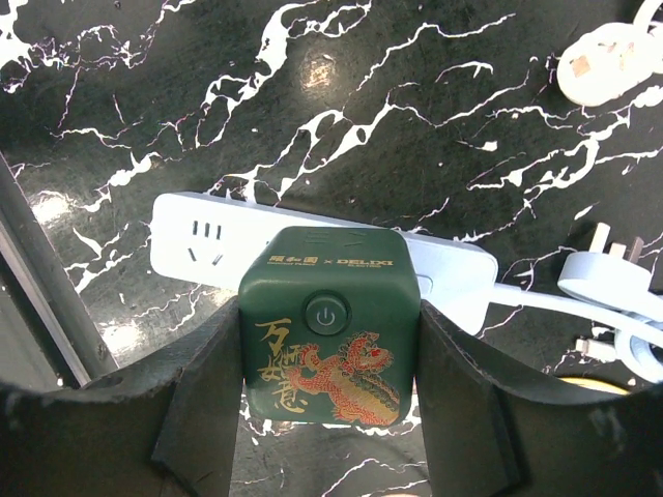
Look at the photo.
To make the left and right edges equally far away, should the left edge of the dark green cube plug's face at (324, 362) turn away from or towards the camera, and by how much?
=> Turn it 5 degrees towards the camera
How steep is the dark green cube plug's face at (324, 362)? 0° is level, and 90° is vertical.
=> 3 degrees
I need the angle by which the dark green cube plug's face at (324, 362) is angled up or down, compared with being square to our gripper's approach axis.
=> 36 degrees up
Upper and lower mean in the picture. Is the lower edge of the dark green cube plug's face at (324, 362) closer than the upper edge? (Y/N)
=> N
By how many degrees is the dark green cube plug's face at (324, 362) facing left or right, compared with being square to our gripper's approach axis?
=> 4 degrees left
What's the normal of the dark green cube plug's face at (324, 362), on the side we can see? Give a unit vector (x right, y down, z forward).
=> x=-0.07, y=0.23, z=-0.97
